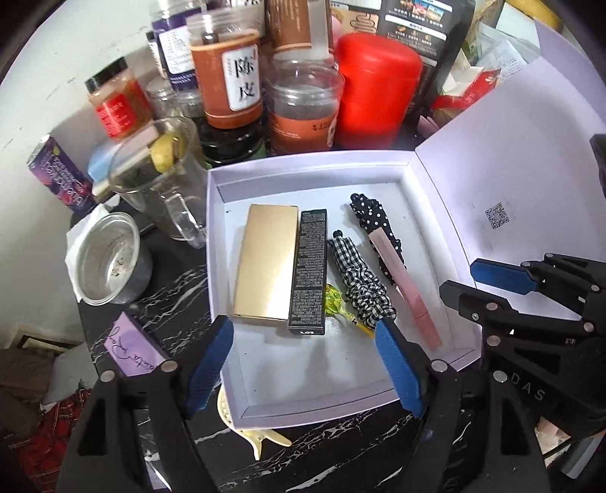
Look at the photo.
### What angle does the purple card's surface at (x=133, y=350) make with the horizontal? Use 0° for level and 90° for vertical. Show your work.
Normal (right, down, forward): (0.04, -0.38, -0.92)
Up: (0.04, -0.38, -0.93)
Result: 0°

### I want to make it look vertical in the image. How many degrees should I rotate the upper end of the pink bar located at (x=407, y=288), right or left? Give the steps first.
Ends: upper (x=373, y=229); lower (x=436, y=348)
Result: turn it right by 28°

